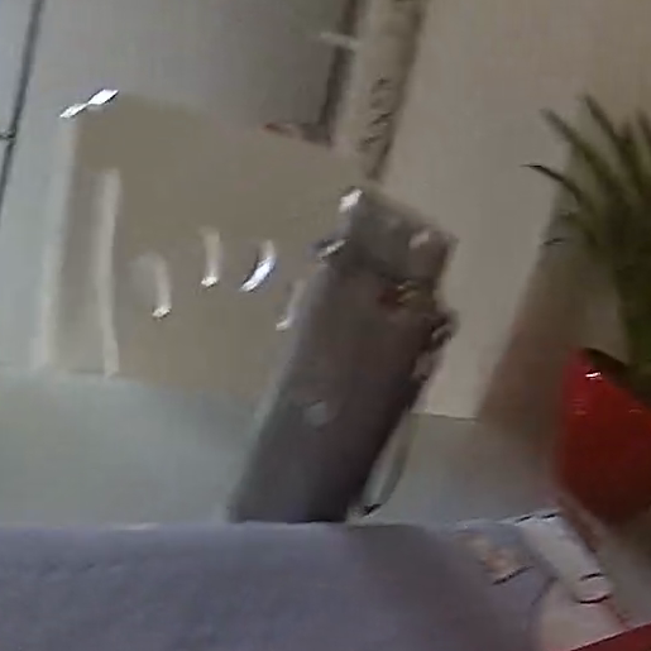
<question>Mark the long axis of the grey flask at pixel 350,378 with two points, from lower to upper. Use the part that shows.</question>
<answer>279,548 and 405,202</answer>
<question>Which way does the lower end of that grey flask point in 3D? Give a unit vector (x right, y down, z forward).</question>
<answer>(-0.36, 0.92, 0.16)</answer>
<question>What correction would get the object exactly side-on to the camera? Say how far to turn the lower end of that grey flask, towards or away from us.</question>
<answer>turn it 12° towards us</answer>
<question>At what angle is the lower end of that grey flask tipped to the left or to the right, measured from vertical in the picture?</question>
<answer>20° left</answer>
